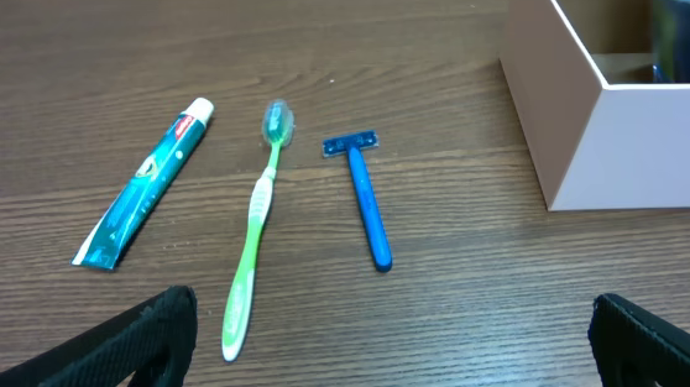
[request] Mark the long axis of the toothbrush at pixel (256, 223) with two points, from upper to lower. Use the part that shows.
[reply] (284, 101) and (226, 361)
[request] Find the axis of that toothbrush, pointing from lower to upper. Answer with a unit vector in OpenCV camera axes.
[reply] [0.04, -0.79, 0.62]
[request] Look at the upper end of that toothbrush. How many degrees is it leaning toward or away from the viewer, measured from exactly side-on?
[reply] away from the viewer by 36°
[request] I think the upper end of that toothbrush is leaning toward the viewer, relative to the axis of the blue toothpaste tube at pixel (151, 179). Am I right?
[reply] no
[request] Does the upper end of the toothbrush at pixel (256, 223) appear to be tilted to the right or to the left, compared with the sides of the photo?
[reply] to the right
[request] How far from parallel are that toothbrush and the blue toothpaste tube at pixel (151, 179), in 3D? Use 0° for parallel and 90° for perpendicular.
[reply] 14°
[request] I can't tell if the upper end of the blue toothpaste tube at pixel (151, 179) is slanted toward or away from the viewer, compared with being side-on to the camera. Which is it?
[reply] away from the viewer
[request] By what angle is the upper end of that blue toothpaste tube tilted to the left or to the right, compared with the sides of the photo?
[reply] to the right by 36°
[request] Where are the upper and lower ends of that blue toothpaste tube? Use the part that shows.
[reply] (208, 100) and (86, 269)
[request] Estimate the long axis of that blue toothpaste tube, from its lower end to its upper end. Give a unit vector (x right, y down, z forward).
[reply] [0.27, -0.80, 0.53]
